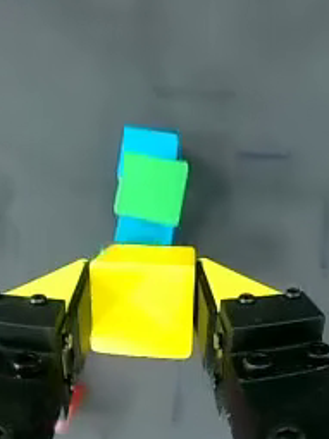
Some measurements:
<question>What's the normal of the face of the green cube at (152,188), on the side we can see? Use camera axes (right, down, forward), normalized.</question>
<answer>x=-0.04, y=0.05, z=-1.00</answer>
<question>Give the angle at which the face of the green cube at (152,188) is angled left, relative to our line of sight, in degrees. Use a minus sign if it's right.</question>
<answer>4</answer>
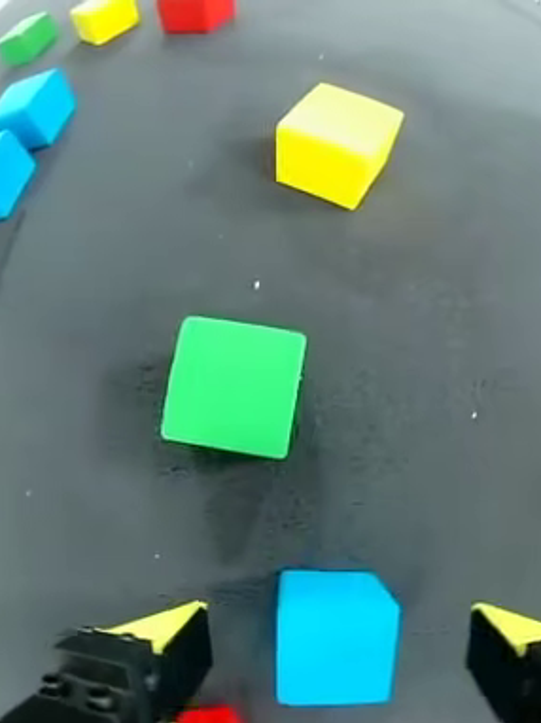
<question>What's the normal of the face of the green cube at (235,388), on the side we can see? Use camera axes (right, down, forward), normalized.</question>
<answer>x=-0.03, y=-0.22, z=-0.97</answer>
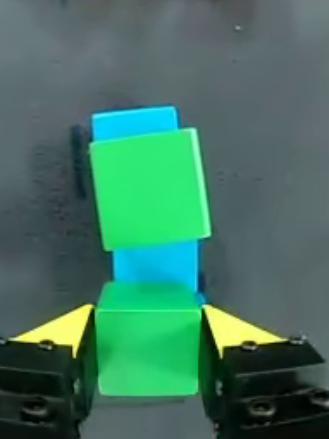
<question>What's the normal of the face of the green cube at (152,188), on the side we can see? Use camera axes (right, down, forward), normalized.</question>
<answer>x=0.01, y=0.11, z=-0.99</answer>
